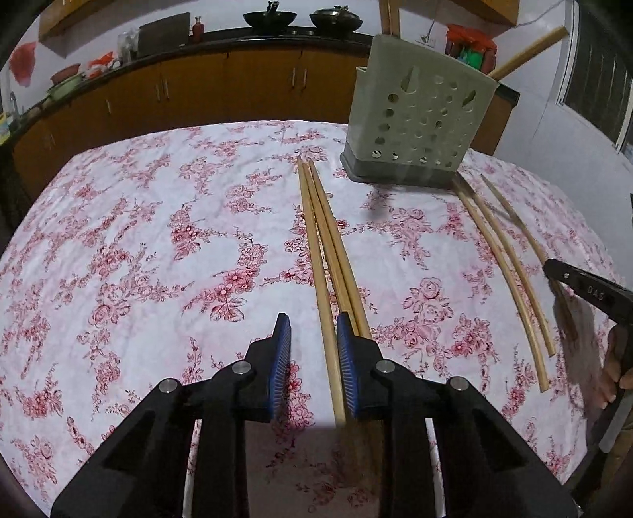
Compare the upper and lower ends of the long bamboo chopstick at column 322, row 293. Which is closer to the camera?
The lower end.
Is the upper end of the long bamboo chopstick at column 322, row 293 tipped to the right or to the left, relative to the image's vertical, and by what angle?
9 degrees to the left.
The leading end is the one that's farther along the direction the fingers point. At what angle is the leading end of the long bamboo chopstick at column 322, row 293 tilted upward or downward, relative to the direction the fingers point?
37 degrees upward.
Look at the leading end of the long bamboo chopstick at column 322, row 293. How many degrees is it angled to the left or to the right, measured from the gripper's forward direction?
8 degrees to the left.
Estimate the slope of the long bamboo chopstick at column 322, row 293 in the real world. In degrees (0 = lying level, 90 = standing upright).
0 degrees.
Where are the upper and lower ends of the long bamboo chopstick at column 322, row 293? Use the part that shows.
column 300, row 158 and column 343, row 426
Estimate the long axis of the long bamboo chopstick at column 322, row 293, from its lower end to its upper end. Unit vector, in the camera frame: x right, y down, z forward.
(-0.13, -0.78, 0.61)
